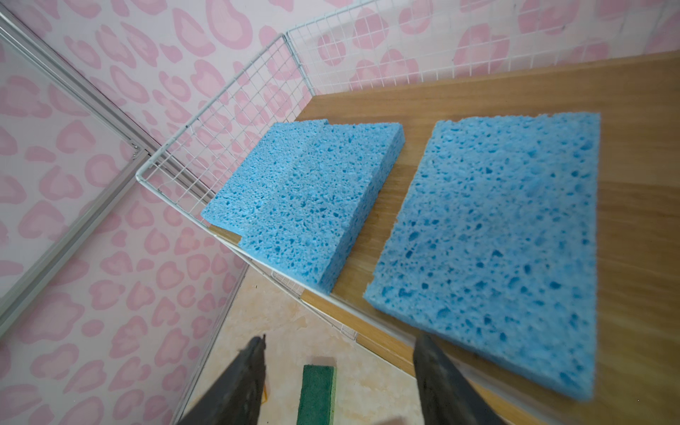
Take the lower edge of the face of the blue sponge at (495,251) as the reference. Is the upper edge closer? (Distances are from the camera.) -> no
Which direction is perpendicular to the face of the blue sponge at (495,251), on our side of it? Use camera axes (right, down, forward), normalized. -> [-0.39, -0.59, -0.70]
